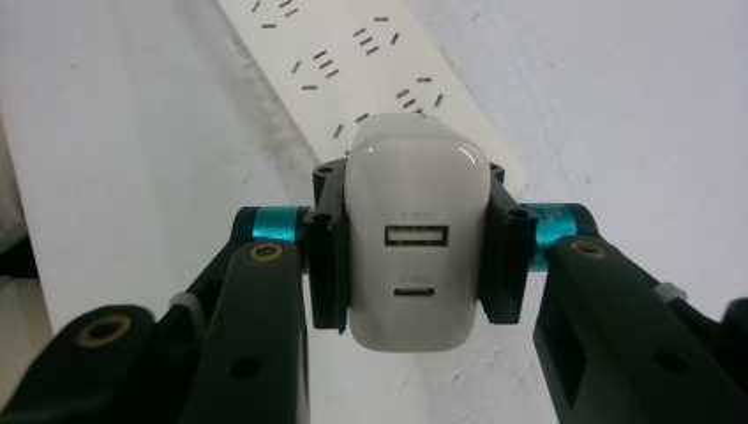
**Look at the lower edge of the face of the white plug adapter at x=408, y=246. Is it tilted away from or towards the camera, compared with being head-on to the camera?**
Away from the camera

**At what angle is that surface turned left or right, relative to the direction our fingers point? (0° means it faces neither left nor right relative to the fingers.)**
Left by 3 degrees

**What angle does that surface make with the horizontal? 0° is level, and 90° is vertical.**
26 degrees

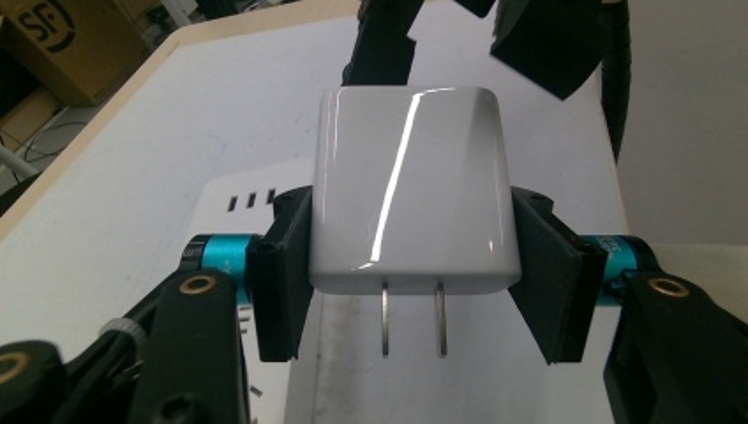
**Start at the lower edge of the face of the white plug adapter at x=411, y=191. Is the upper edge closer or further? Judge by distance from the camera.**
Further

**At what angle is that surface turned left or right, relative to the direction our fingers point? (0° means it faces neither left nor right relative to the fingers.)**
Left by 4 degrees

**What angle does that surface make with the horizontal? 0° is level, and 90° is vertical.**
18 degrees

